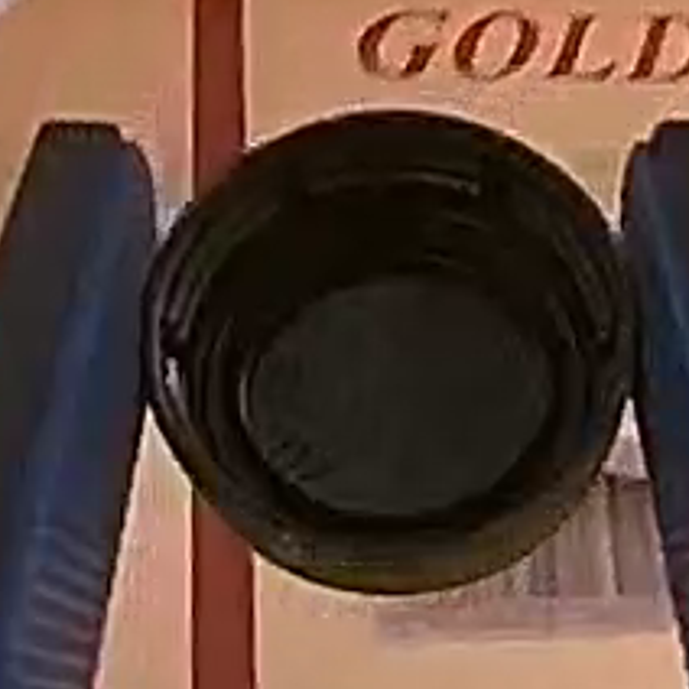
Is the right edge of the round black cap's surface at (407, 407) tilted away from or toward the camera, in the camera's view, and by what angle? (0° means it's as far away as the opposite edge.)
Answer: 5 degrees away
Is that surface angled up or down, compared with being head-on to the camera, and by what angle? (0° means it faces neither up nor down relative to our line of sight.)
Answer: 2 degrees down
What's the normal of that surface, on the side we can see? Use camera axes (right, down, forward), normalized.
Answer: (0.05, 0.01, -1.00)
